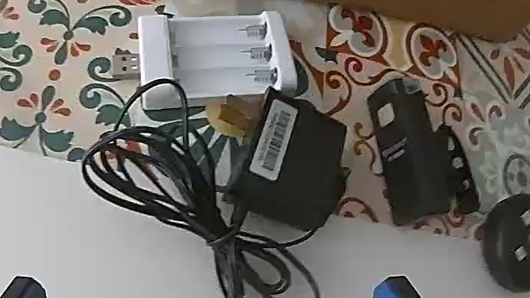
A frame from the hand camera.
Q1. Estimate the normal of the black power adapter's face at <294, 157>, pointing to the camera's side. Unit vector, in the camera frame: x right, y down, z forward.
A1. x=0.36, y=-0.39, z=-0.85

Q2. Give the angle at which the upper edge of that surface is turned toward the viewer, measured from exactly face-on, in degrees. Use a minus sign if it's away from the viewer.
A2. -25

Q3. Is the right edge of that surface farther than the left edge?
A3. yes

